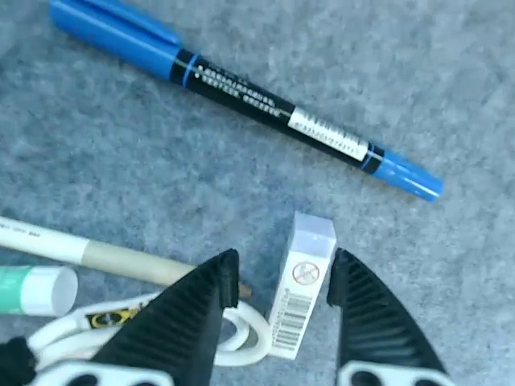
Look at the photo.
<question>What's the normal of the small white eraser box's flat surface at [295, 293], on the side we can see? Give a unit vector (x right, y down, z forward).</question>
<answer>x=-0.05, y=0.39, z=-0.92</answer>
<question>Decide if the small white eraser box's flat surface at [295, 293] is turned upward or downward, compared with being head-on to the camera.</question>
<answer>down</answer>
